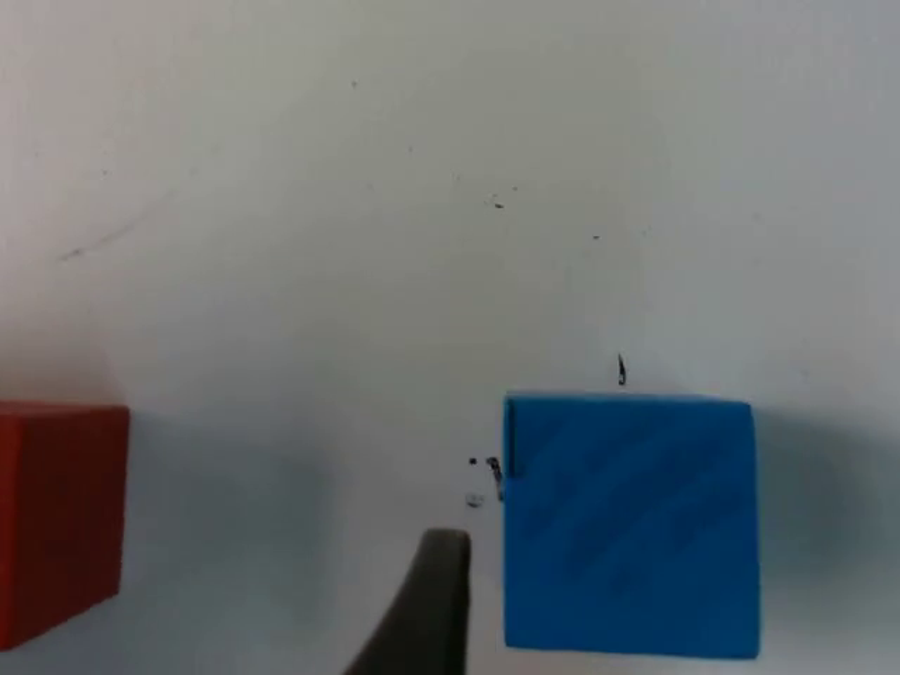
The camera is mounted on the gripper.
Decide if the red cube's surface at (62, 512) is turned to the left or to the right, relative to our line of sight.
to the right

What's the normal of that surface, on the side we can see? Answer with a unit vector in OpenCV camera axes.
x=1.00, y=0.01, z=-0.10

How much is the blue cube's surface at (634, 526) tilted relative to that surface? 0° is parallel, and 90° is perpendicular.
90°

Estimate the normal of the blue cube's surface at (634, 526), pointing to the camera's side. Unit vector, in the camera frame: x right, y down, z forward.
x=-0.09, y=-0.10, z=-0.99

